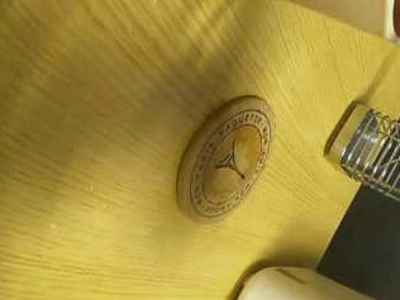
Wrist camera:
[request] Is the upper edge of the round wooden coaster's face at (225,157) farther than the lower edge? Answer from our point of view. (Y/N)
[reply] N
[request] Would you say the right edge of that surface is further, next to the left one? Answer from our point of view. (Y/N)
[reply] Y
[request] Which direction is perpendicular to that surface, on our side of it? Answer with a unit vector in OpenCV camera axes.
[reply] (0.70, 0.33, -0.63)
